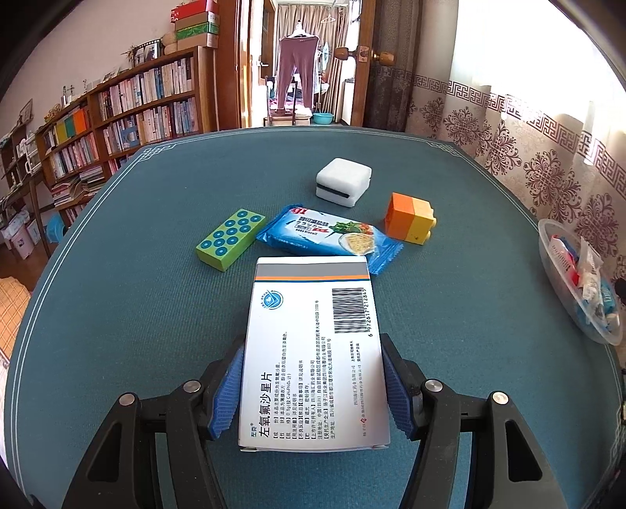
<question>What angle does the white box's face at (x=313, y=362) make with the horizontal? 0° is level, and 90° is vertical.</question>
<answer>4°</answer>
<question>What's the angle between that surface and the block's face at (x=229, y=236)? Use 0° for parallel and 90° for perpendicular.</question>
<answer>4°</answer>
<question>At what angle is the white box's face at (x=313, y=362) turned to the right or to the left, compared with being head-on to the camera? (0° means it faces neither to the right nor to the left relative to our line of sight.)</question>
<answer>1° right</answer>
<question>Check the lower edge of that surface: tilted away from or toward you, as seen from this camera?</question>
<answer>Toward</answer>
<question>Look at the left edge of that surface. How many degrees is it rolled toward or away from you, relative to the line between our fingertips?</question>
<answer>0°</answer>
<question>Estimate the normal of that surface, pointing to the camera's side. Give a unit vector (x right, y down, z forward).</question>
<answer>(0.01, -0.66, -0.75)</answer>
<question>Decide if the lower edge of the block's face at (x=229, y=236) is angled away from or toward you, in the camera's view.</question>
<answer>Toward</answer>
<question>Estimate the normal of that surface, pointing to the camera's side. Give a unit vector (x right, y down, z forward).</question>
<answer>(0.06, -0.70, -0.71)</answer>
